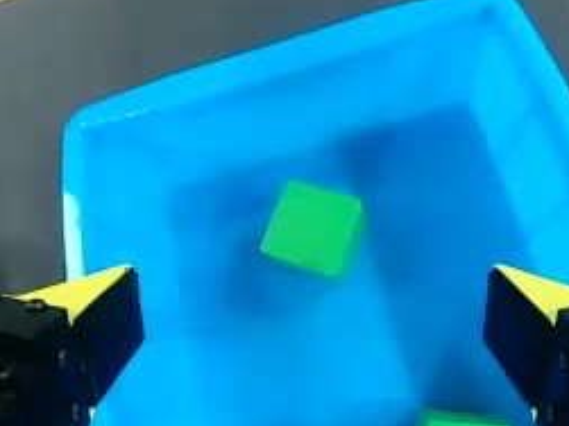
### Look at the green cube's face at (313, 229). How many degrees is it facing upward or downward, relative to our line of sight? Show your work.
Normal (right, down, forward): x=-0.20, y=-0.26, z=-0.95
Result: 13° up

